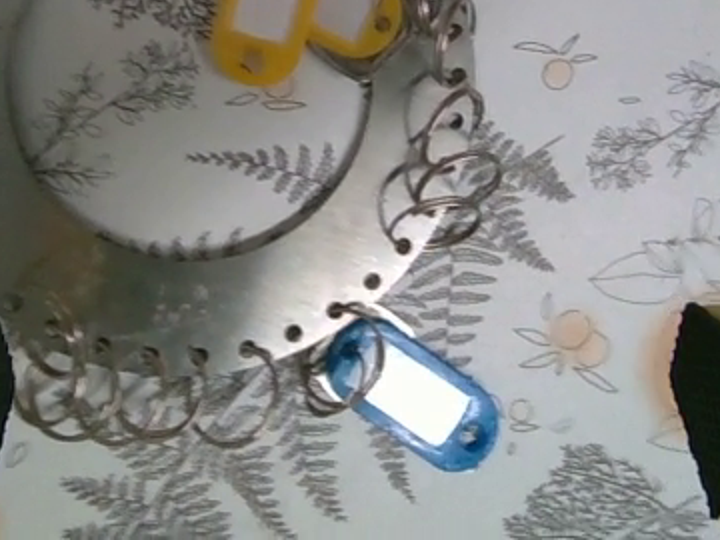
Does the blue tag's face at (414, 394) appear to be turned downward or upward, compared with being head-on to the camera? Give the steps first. Normal (right, down, forward): [0.20, 0.21, -0.96]
Result: Downward
